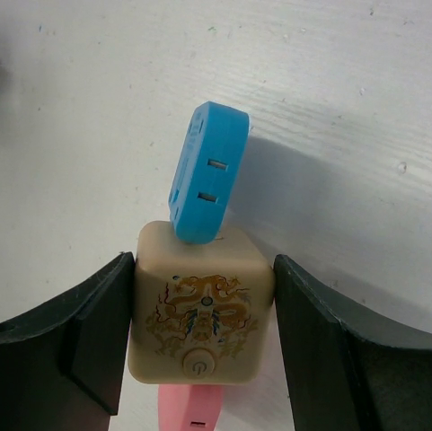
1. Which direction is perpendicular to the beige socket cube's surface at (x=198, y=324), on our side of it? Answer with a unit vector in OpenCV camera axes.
[0.10, 0.26, -0.96]
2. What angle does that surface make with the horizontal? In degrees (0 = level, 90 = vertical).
36 degrees
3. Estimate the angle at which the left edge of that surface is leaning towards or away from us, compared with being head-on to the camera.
Towards by 4 degrees
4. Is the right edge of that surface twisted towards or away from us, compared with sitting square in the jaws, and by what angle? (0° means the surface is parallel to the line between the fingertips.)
Away by 5 degrees
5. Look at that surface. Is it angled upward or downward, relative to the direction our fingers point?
Up
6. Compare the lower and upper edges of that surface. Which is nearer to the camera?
Upper
